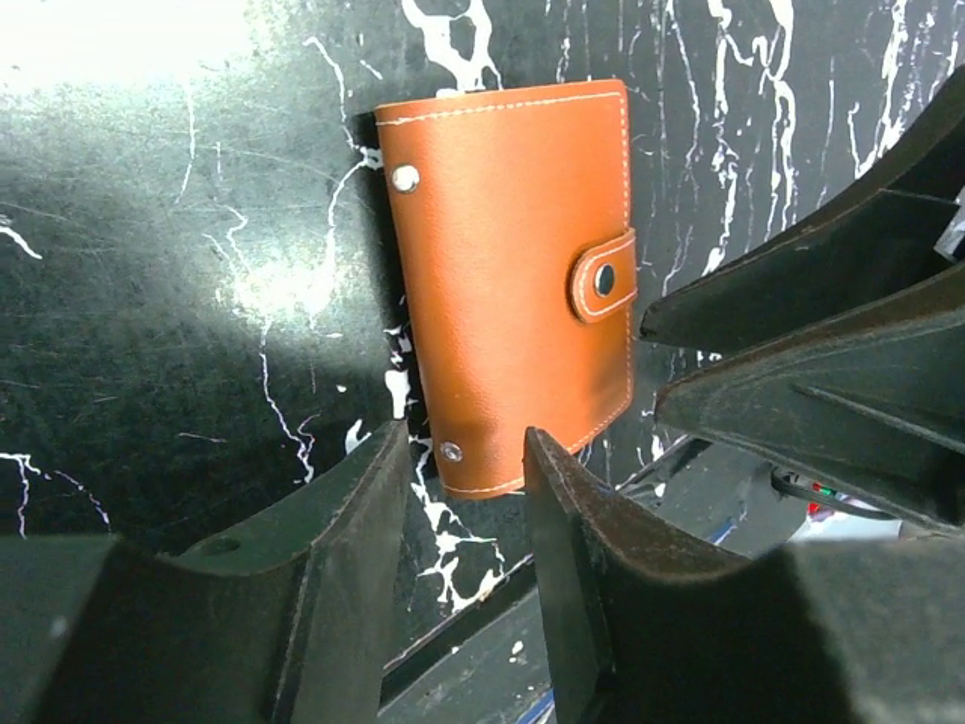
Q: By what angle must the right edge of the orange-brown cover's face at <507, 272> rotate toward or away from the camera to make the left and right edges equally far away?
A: Turn it toward the camera by 38°.
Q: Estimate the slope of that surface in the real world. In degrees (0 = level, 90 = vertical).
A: 6°.
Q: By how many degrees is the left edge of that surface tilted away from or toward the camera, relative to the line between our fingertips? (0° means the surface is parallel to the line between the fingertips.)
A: Toward by 34°.
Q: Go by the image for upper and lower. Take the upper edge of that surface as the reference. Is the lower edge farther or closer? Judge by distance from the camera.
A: Farther.
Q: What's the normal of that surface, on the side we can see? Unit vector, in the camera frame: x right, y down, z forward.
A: (0.57, 0.25, -0.78)
